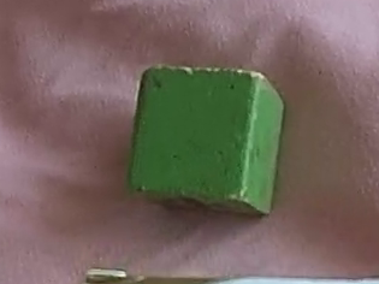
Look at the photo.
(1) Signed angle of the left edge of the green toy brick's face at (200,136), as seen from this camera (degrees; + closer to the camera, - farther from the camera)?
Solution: -14
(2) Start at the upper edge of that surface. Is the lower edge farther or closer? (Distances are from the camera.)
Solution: Closer
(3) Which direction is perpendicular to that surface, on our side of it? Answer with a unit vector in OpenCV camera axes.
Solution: (-0.25, -0.26, -0.93)
